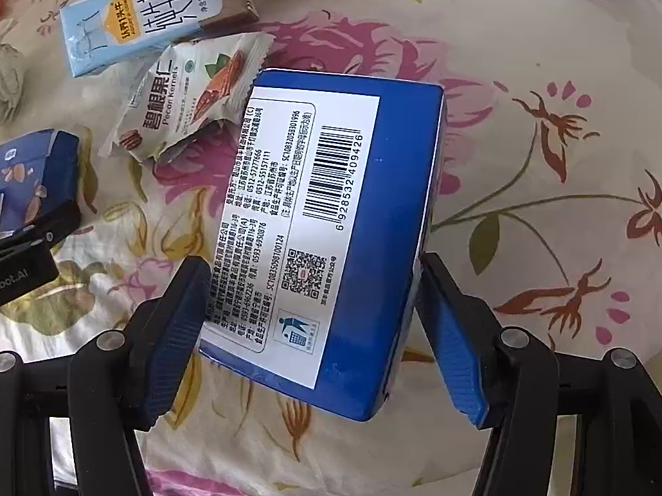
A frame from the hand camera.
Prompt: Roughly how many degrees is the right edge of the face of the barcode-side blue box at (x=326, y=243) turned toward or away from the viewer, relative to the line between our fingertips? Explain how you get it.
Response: Normal (right, down, forward): (-0.32, -0.01, -0.95)
Line between the fingertips: (1.00, 0.00, 0.05)
Result: 21° toward

